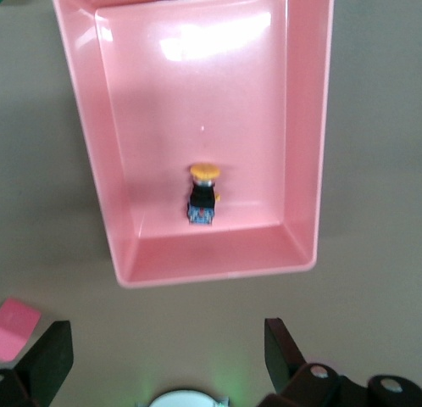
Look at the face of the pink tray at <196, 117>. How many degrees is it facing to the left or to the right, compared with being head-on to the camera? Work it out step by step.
Normal (right, down, forward): (0.08, 0.42, -0.91)
Result: 2° right
